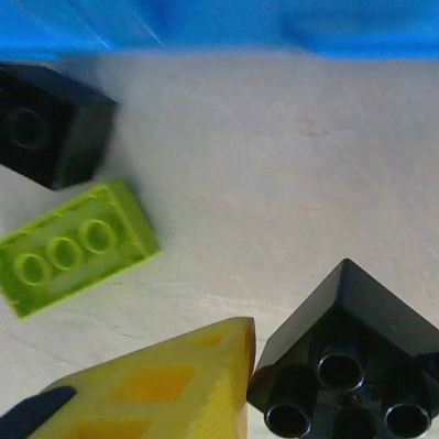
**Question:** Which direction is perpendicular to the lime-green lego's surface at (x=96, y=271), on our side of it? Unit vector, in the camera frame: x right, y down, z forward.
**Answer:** [-0.41, 0.23, -0.88]

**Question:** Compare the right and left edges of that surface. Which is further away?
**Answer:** The left edge.

